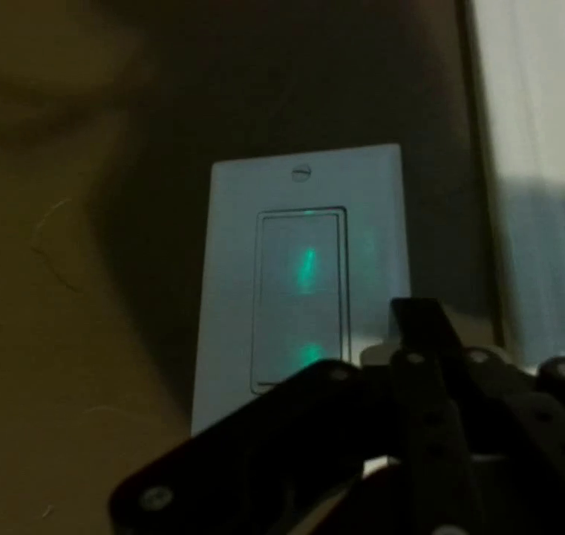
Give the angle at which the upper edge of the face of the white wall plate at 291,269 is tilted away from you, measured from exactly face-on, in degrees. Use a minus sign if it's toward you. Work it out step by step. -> Normal (right, down, forward): x=-0.25, y=-0.35, z=-0.90
Result: 21
